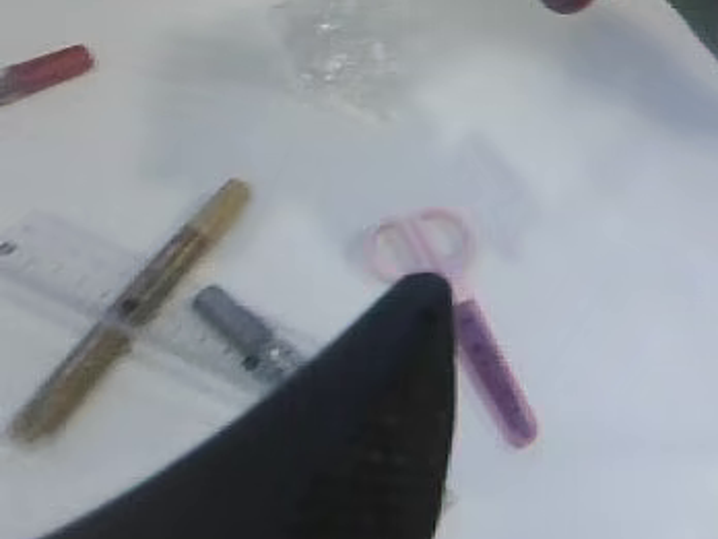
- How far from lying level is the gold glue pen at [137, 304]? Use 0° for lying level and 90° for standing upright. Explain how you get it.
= Ends: upper [243, 182]; lower [18, 441]
Axis, lower to upper (right, down, forward): [0.45, -0.70, 0.56]
Up: [0.19, -0.56, -0.80]
Result: 2 degrees.
